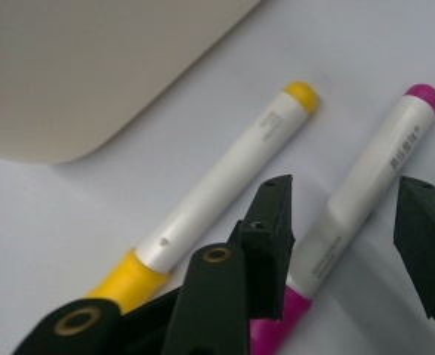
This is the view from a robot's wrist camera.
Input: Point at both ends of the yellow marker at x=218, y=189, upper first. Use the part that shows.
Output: x=309, y=85 and x=109, y=313
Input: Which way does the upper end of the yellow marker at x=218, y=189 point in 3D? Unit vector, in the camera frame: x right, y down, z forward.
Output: (0.65, -0.76, -0.01)
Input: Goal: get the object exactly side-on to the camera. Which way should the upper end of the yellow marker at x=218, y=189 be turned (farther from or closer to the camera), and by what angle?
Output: turn it farther from the camera by 3°
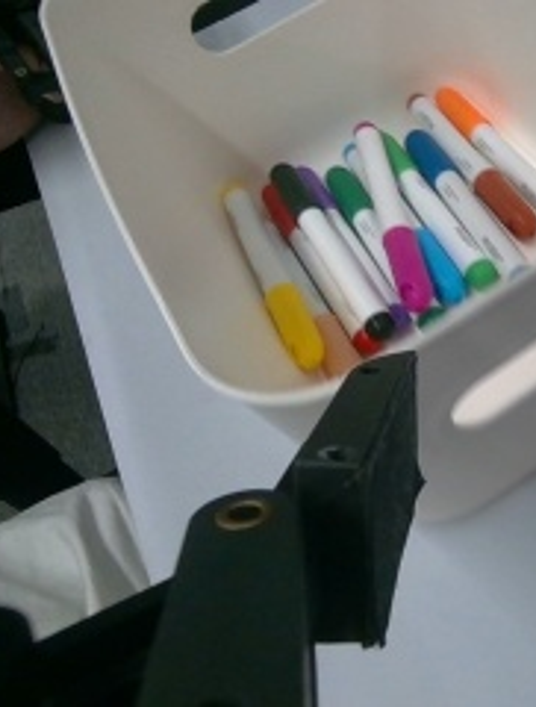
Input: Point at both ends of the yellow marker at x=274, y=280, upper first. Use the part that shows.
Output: x=230, y=184 and x=317, y=369
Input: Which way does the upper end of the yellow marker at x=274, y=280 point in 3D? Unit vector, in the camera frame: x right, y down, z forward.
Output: (-0.29, -0.72, 0.63)
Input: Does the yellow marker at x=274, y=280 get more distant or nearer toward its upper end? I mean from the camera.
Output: more distant
